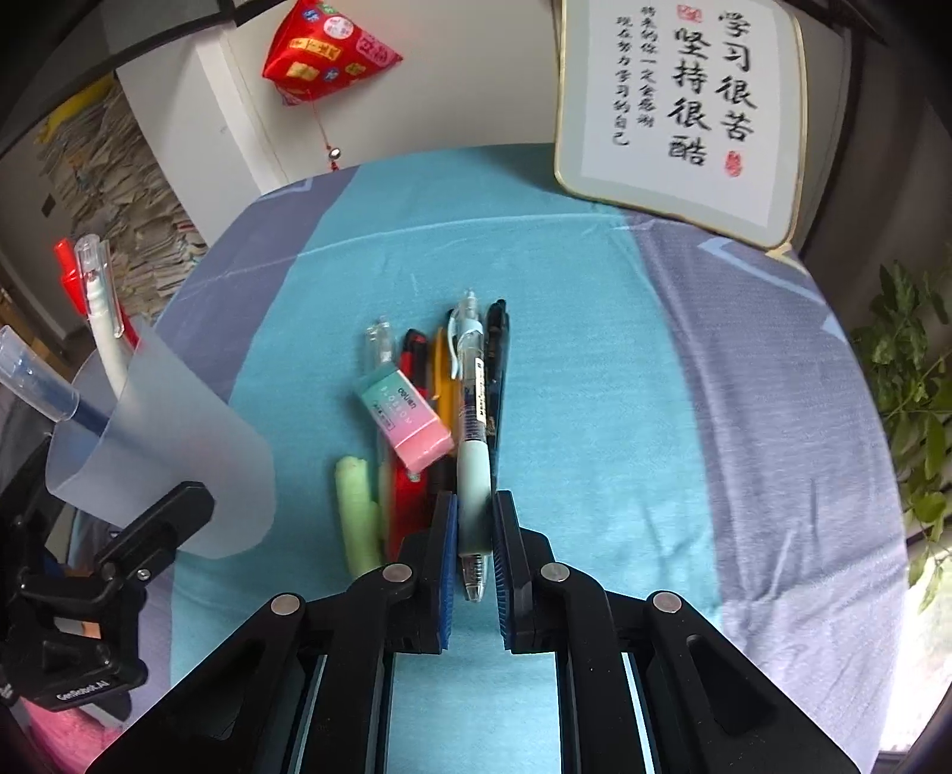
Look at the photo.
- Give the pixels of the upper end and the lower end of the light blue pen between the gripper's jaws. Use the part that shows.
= 464,291 and 478,601
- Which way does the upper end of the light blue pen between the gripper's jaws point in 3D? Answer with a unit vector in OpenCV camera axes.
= x=-0.05, y=-0.85, z=0.53
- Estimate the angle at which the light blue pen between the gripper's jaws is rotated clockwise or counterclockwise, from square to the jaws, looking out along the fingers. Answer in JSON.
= {"direction": "CCW", "degrees": 3}
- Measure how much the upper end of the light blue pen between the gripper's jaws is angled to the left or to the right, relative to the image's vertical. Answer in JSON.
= {"direction": "left", "degrees": 3}
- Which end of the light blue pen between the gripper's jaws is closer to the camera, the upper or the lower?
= Lower
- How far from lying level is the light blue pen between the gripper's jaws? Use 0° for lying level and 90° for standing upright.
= 2°
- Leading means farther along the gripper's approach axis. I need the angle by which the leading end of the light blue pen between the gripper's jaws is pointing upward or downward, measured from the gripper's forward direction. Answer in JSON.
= {"direction": "up", "degrees": 46}
